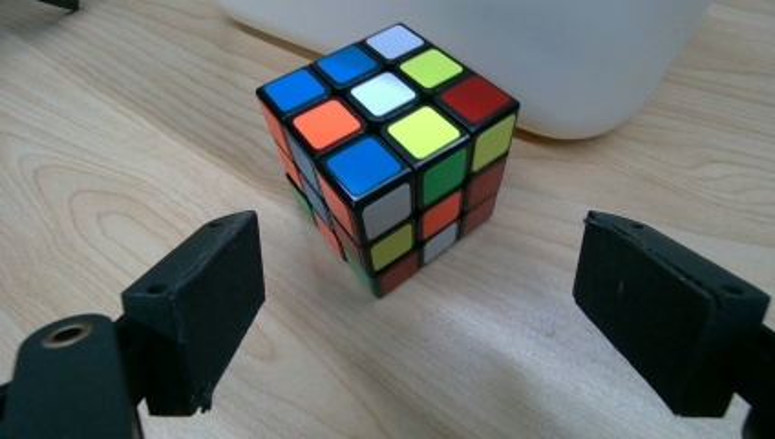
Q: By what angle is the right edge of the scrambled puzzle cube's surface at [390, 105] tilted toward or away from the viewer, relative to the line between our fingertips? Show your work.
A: Normal (right, down, forward): x=-0.06, y=-0.54, z=-0.84
Line between the fingertips: x=1.00, y=0.01, z=0.01
Result: Toward by 4°
